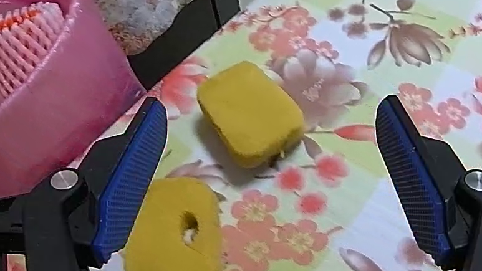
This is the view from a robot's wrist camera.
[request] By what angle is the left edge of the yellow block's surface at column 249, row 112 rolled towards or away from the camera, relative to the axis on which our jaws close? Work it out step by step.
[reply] Normal (right, down, forward): x=-0.13, y=-0.48, z=-0.87
Line between the fingertips: x=1.00, y=0.01, z=-0.07
Result: away from the camera by 4 degrees
